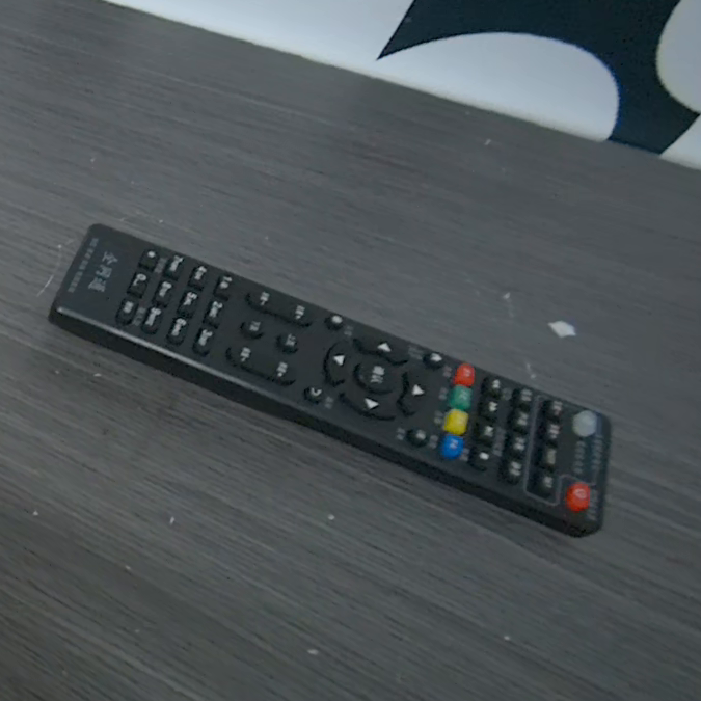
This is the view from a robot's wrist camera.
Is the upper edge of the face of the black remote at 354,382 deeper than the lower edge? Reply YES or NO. YES
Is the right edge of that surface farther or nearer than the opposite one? Farther
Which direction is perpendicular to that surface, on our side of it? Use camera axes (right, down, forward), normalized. (0.51, -0.56, -0.66)
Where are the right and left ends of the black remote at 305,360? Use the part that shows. 630,496 and 71,262
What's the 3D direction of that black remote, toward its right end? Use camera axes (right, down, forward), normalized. (0.85, 0.46, 0.26)
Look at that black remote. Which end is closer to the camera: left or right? Left
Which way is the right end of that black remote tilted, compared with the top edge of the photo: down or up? Down
